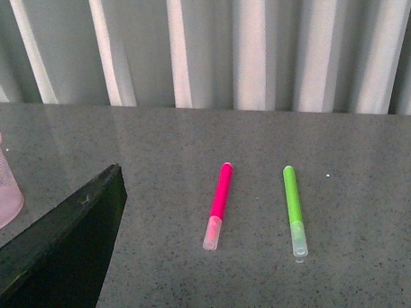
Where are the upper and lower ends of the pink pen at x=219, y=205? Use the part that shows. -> x=228, y=162 and x=208, y=250
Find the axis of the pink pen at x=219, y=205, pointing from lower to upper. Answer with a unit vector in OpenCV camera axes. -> [0.20, -0.61, 0.76]
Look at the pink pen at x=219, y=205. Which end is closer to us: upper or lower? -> lower
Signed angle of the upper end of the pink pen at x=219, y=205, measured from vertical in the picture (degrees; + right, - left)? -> 13
